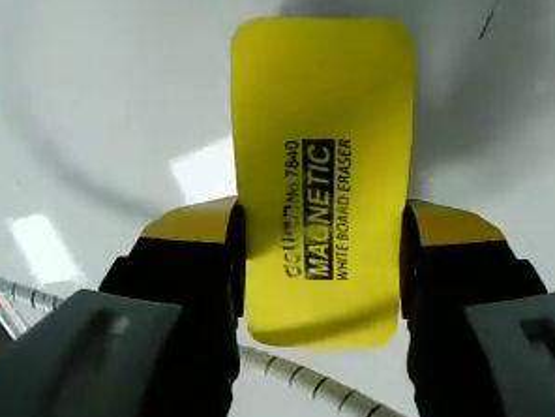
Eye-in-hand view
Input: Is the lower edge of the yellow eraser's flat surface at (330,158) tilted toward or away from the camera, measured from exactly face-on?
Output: Away from the camera
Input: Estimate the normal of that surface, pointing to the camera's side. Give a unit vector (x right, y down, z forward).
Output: x=-0.13, y=0.35, z=-0.93
